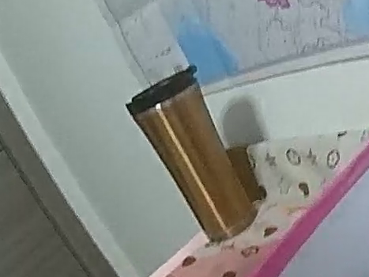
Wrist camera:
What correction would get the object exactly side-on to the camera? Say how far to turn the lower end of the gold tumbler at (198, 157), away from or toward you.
Turn it 18 deg toward me
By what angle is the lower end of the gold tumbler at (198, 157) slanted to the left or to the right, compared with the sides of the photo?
28 deg right
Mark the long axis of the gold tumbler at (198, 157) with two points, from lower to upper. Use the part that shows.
(238, 233) and (158, 81)
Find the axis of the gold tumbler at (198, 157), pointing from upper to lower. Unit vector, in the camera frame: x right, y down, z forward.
(0.46, 0.85, 0.25)
